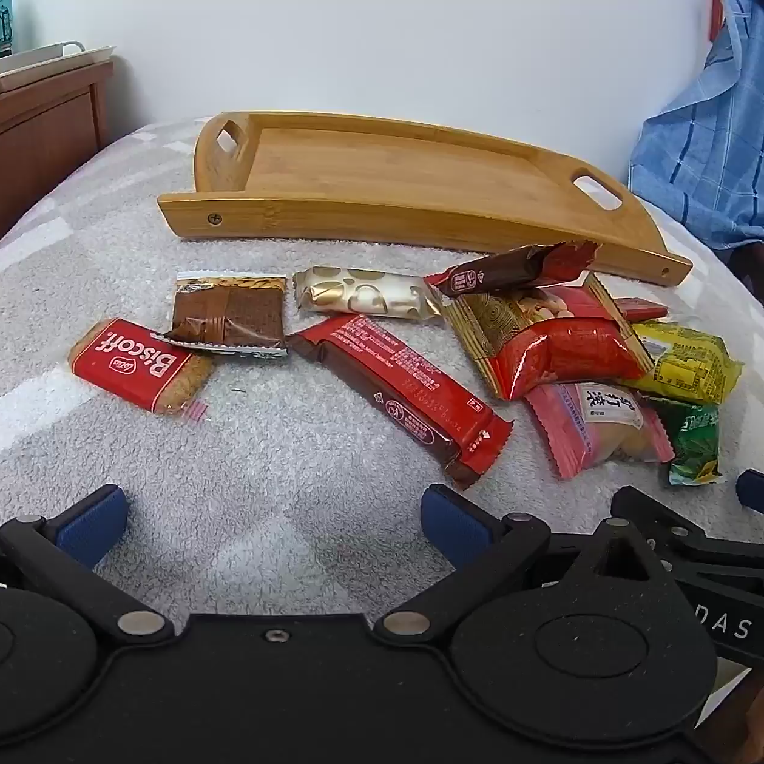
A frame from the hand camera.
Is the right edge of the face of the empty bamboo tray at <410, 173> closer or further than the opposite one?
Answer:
Further
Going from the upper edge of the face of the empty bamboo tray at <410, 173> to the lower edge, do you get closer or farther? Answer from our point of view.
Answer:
Closer
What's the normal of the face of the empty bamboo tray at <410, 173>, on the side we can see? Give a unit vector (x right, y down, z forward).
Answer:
x=0.17, y=-0.70, z=-0.69
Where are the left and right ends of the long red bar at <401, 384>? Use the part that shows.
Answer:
<304, 312> and <496, 459>
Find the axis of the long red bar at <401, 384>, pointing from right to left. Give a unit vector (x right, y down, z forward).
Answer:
x=-0.75, y=-0.58, z=0.32
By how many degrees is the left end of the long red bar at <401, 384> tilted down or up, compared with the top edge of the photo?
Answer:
Up by 38 degrees
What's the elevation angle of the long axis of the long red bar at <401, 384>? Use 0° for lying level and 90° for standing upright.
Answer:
1 degree
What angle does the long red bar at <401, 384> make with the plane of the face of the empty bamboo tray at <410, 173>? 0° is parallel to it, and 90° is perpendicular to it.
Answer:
4 degrees
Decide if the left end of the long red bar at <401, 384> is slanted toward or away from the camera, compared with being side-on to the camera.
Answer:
Away from the camera
